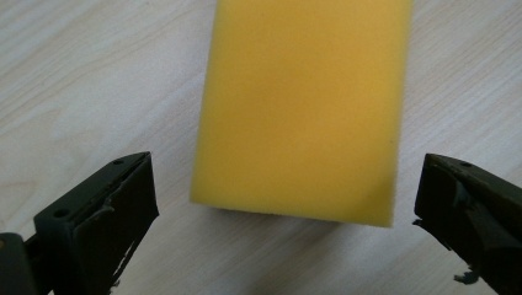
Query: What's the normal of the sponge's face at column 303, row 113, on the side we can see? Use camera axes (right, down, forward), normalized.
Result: x=-0.05, y=-0.09, z=-0.99
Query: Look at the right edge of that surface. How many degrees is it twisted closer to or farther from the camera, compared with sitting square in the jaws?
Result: 3 degrees closer
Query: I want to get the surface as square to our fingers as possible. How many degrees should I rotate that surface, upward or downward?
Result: Turn it 23 degrees down
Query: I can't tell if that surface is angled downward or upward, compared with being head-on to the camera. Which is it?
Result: Up
